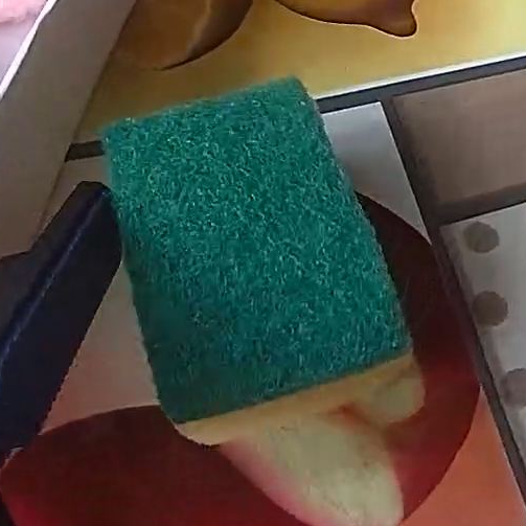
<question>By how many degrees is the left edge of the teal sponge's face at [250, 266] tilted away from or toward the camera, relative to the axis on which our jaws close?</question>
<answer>0 degrees</answer>
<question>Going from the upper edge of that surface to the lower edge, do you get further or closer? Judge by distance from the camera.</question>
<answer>closer</answer>
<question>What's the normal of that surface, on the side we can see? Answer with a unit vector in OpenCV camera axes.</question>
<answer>(-0.09, -0.34, -0.94)</answer>
